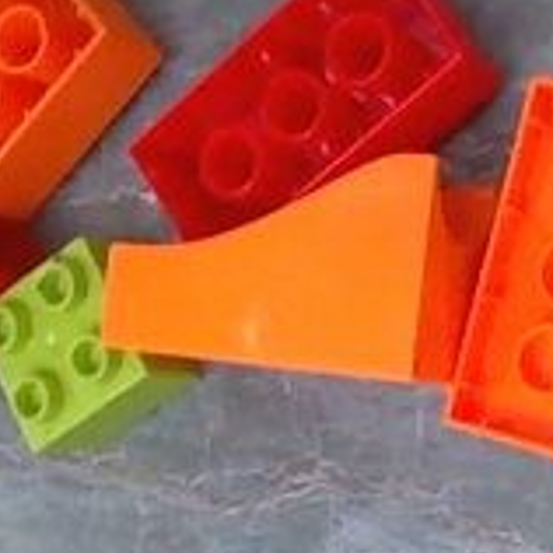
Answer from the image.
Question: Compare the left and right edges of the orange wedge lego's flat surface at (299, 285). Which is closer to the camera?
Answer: The right edge

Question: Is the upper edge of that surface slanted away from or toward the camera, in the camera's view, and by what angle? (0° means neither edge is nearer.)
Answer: 6° away from the camera

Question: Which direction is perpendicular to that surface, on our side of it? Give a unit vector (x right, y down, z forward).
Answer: x=-0.51, y=-0.10, z=-0.85

